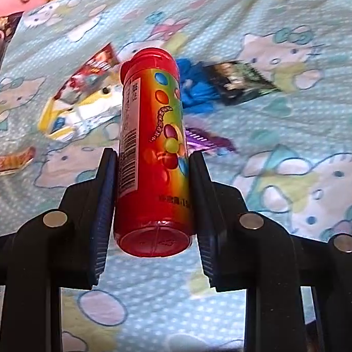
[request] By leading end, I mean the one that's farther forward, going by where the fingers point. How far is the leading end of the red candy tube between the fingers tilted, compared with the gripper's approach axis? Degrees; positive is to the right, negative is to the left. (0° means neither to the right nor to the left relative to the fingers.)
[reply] -2
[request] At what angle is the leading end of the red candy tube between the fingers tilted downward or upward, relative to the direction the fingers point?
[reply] 27° up.
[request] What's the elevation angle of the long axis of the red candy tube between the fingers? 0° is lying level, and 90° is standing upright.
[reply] 3°.
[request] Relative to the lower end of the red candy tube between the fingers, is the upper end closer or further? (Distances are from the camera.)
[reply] Further.
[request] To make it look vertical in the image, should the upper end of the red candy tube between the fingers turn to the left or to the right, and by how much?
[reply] Turn it 2° right.
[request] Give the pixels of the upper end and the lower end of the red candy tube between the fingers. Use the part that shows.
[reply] (148, 48) and (157, 256)
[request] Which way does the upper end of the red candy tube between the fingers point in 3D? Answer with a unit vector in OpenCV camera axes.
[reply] x=-0.08, y=-0.85, z=0.51
